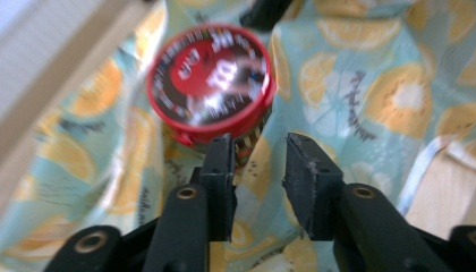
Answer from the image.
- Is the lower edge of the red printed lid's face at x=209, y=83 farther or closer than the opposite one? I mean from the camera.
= Closer.
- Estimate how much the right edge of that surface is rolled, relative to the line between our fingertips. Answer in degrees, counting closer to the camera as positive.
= 6
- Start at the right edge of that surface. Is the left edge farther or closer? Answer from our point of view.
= Farther.
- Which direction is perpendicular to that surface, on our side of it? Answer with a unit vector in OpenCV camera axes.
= [-0.11, -0.32, -0.94]
